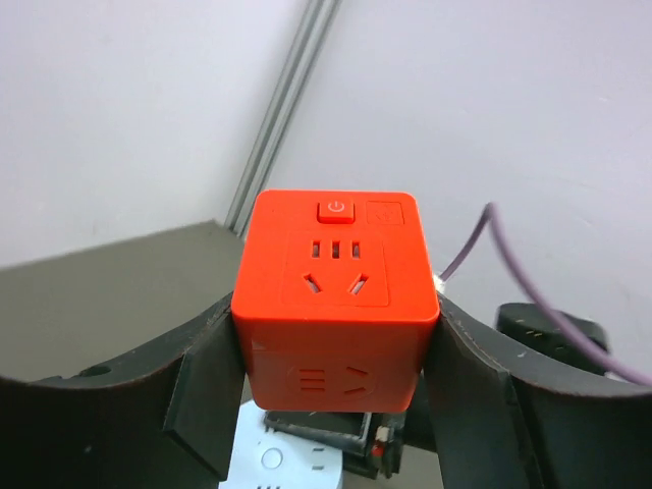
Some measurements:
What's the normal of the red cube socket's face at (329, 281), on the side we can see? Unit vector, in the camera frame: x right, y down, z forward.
[-0.03, -0.64, -0.77]
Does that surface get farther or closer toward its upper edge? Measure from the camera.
farther
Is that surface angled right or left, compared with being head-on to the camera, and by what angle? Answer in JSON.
{"direction": "left", "degrees": 1}
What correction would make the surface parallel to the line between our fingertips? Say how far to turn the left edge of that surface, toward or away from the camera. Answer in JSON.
{"turn": "none", "degrees": 0}
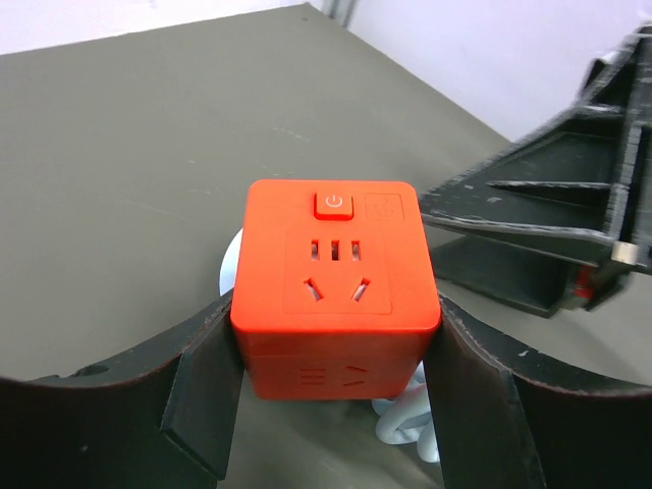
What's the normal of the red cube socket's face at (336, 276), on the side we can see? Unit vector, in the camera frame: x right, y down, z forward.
[0.03, -0.56, -0.83]
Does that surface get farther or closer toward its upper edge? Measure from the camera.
farther
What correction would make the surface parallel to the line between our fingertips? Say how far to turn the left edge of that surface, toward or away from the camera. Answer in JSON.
{"turn": "away", "degrees": 4}
